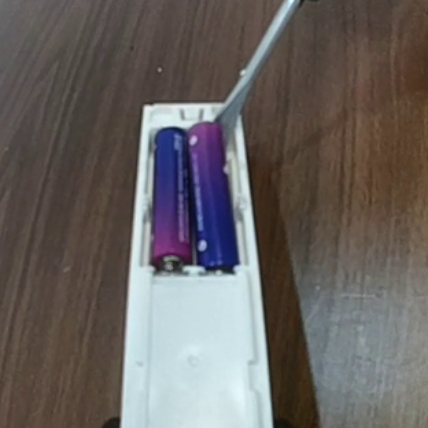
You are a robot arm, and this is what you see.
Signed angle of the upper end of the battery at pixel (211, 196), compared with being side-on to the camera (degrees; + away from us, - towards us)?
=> 37
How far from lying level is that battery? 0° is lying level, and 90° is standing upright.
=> 2°.
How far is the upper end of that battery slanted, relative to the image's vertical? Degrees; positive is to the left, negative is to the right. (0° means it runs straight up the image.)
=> 7
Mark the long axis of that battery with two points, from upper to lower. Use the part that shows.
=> (202, 122) and (220, 270)
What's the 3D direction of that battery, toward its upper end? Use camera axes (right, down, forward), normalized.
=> x=-0.10, y=-0.83, z=0.55
